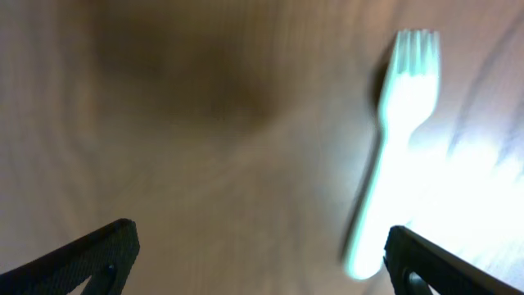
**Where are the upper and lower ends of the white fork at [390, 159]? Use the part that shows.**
[423, 30] and [358, 280]

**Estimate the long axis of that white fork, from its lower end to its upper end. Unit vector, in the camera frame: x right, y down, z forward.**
[0.06, -0.93, -0.37]

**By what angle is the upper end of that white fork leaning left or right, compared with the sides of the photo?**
15 degrees right

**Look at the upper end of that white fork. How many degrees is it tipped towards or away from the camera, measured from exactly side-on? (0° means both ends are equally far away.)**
24 degrees towards

